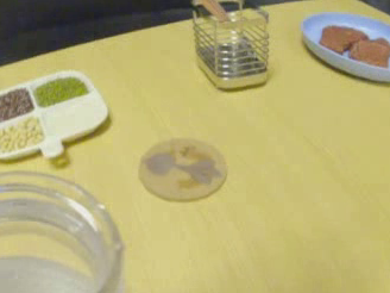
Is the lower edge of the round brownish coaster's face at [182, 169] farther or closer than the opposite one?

closer

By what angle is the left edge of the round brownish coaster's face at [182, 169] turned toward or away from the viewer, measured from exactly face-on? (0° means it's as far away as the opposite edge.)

2 degrees away

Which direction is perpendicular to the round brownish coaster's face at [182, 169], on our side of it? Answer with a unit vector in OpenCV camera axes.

x=-0.01, y=-0.71, z=-0.70

